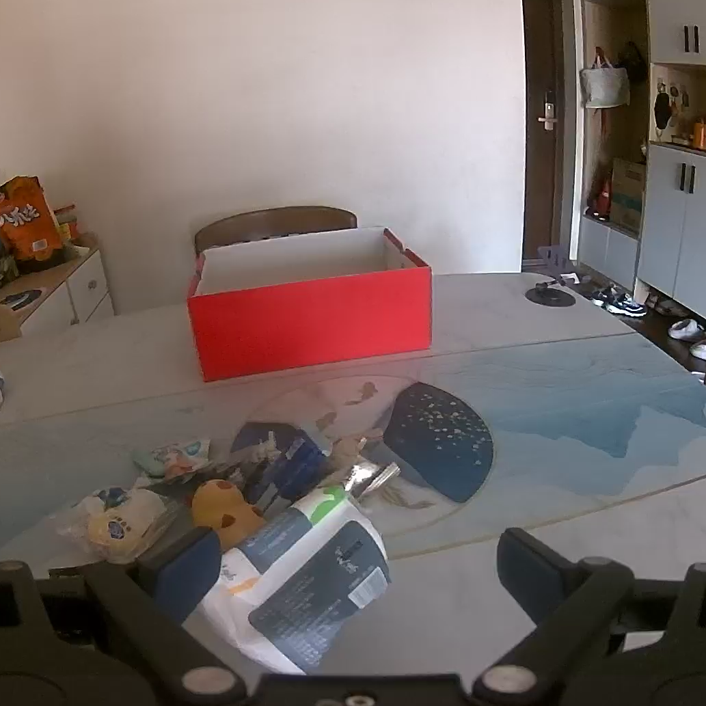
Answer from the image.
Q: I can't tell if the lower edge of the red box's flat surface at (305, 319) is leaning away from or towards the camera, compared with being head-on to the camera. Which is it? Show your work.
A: Normal (right, down, forward): x=0.19, y=0.48, z=-0.86
Result: Away.
